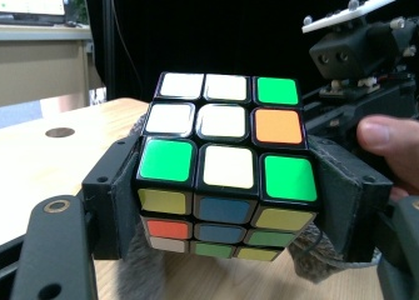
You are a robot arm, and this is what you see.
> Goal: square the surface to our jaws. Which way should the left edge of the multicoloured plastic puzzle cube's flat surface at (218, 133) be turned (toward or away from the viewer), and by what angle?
0 degrees
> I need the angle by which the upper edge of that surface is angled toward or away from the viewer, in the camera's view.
away by 40 degrees
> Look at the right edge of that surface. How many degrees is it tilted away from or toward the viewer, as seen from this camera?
away by 6 degrees
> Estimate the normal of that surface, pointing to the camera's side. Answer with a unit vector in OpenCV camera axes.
x=0.05, y=-0.60, z=-0.80
